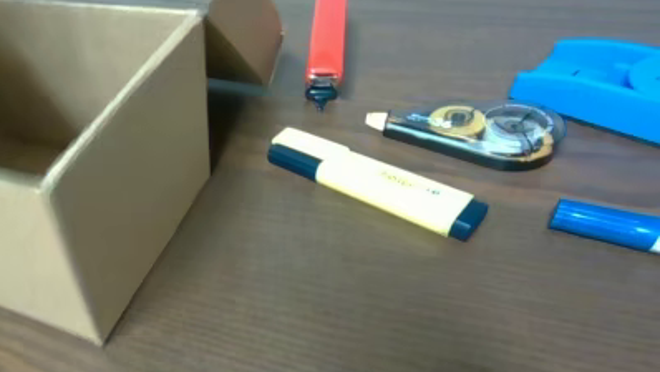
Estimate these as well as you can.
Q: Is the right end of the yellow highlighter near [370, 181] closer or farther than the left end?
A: Closer.
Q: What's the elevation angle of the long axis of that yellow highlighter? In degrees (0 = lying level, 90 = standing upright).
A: 1 deg.
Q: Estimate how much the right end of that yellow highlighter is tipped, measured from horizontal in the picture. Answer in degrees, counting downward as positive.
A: 23
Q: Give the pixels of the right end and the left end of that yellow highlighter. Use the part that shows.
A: [478, 227] and [272, 140]
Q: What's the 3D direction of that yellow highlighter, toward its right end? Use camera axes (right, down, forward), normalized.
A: (0.85, 0.41, -0.34)
